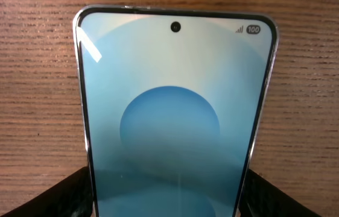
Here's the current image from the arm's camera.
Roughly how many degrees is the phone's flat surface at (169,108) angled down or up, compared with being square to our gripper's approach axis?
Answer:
6 degrees up
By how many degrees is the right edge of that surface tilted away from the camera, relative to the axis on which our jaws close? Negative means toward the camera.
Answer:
0
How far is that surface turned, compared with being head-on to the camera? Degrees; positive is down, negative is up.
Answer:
20
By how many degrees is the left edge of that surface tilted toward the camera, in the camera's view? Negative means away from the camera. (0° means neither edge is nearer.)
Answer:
1
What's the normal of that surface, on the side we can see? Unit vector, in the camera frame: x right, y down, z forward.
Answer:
x=0.01, y=0.34, z=-0.94
